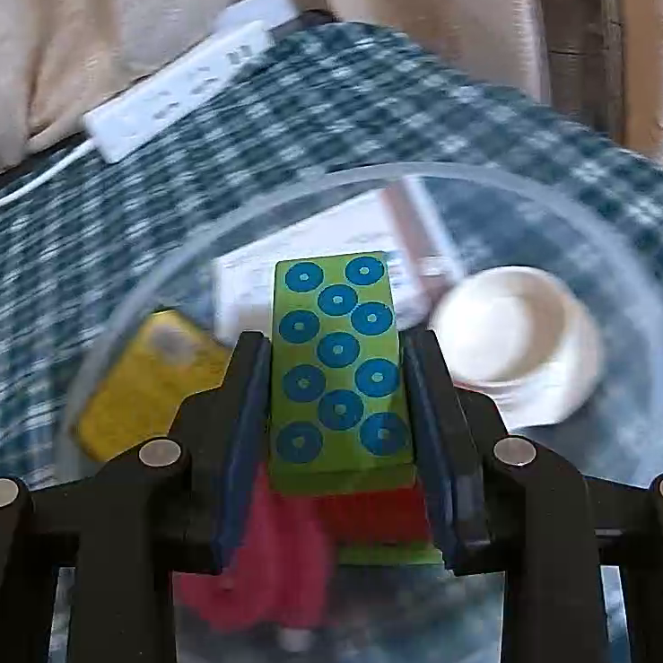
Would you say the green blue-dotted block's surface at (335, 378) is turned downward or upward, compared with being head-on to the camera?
up
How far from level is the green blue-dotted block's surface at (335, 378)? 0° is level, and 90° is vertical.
15 degrees
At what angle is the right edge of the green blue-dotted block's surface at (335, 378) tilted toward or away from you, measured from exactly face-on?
6 degrees toward
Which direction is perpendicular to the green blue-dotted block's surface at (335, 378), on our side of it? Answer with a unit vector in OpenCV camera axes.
x=-0.10, y=-0.49, z=-0.86
